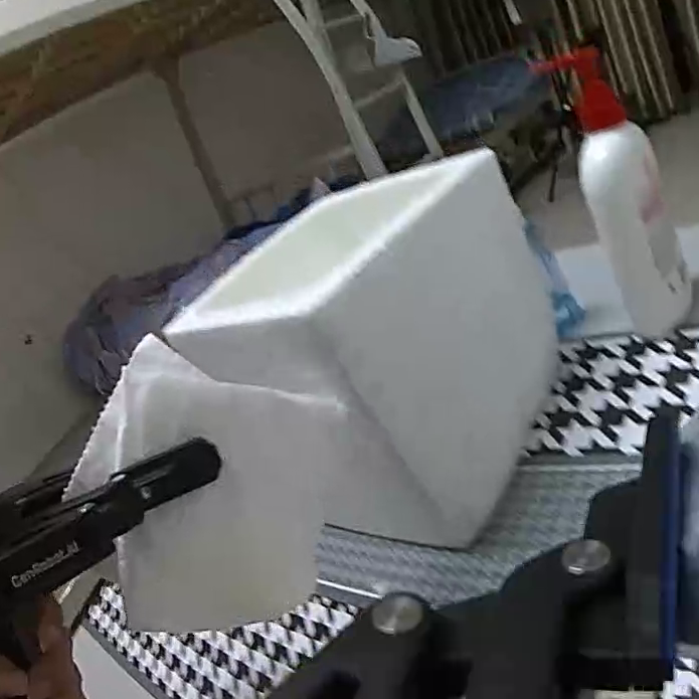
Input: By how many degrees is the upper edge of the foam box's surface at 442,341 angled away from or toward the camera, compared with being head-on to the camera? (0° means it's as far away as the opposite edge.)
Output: 5 deg away from the camera
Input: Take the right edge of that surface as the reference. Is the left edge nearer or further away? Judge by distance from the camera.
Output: Nearer
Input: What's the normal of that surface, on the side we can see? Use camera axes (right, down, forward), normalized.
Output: x=0.66, y=-0.05, z=-0.75
